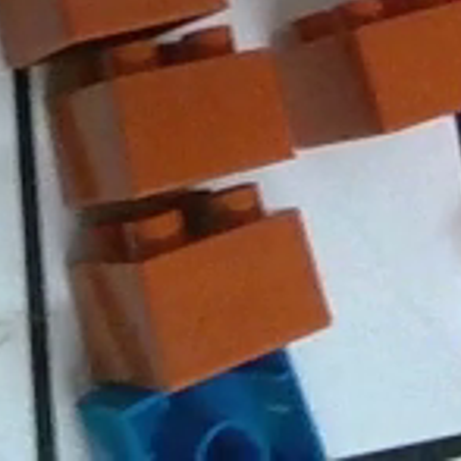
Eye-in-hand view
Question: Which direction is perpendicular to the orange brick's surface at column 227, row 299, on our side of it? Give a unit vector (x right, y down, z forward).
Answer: [0.46, -0.04, -0.89]

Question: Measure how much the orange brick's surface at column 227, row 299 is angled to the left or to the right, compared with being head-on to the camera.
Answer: 27 degrees right

